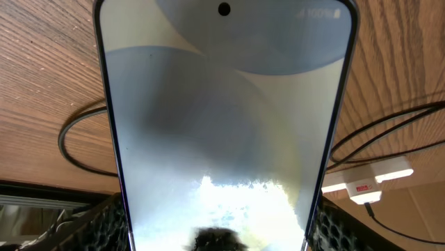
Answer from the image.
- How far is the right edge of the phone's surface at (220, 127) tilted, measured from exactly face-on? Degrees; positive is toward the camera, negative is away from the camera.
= 2
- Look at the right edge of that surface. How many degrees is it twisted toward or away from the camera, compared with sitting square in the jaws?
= toward by 1°
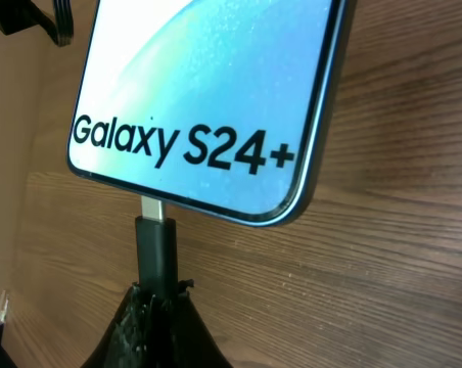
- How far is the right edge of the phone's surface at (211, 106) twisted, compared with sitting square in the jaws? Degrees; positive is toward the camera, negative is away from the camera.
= 34
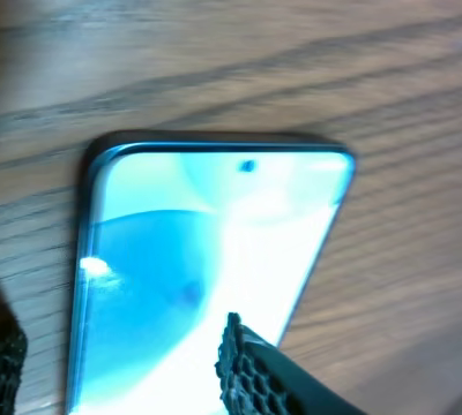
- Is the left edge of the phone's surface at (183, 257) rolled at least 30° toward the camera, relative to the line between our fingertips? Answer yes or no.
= no
